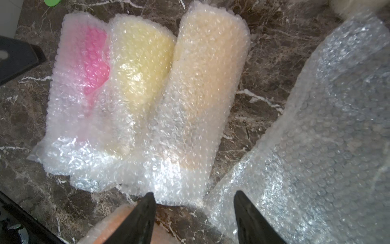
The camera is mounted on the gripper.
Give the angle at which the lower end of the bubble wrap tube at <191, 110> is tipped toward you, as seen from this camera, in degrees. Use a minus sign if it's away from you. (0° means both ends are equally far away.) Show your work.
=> Ends: lower <163, 204>; upper <222, 8>
Axis, upper to lower (right, down, forward): (-0.31, 0.95, 0.07)
Result: -1
